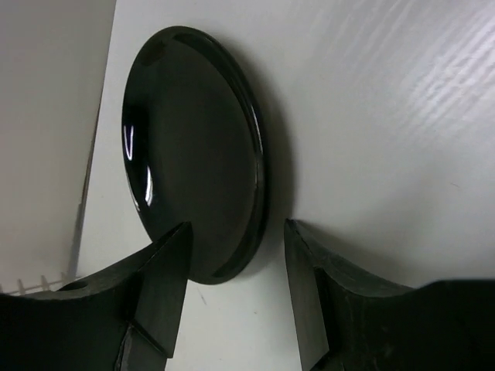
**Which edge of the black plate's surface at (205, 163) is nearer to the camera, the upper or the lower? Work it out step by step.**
Normal (right, down, forward): x=-0.74, y=0.17, z=-0.65
Result: Upper.

